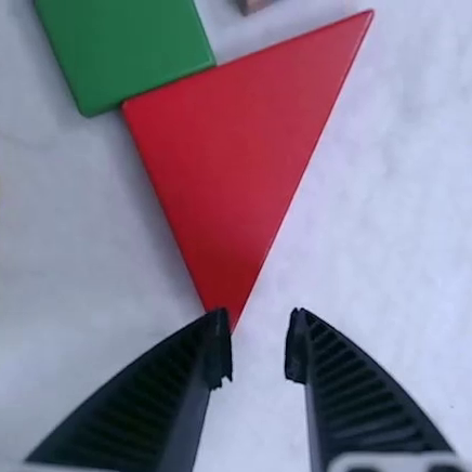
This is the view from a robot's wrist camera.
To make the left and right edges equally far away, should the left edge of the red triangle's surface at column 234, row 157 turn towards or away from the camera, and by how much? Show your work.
Normal (right, down, forward): (0.06, 0.12, -0.99)
Result: turn it 3° away from the camera
